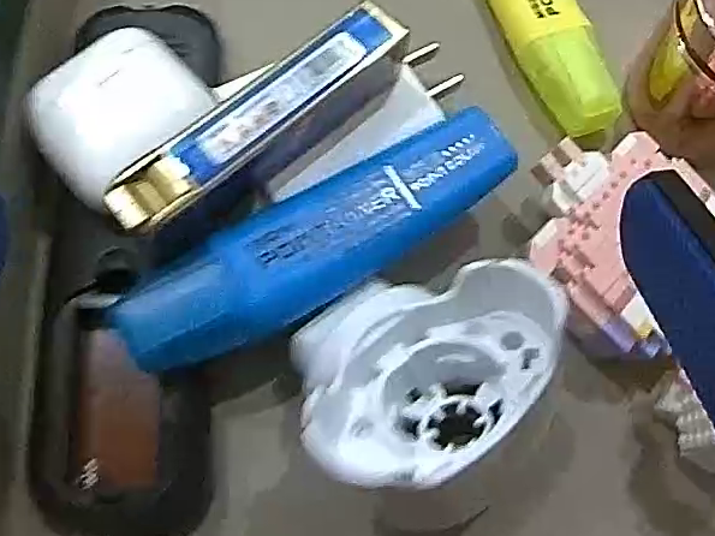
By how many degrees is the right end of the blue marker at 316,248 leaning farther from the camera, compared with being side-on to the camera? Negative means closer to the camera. 8
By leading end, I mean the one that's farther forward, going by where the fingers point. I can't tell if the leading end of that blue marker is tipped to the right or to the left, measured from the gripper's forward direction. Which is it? right
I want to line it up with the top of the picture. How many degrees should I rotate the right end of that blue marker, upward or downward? turn it down by 31 deg
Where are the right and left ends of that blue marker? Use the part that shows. 501,129 and 123,353
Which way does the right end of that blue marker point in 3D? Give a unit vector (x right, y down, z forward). [0.83, -0.53, 0.16]
